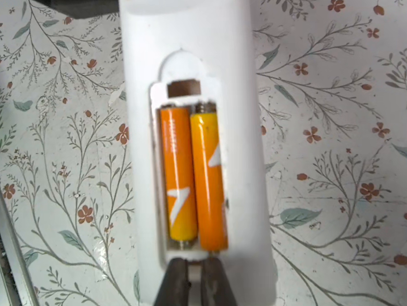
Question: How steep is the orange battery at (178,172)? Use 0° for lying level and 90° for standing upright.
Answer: 22°

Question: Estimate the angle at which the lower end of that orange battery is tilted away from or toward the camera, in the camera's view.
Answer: Away from the camera by 8°

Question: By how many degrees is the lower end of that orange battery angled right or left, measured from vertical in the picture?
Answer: Right by 4°

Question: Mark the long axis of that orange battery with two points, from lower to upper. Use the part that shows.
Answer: (184,243) and (174,106)

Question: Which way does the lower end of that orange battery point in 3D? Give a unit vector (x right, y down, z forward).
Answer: (0.08, 0.99, 0.08)

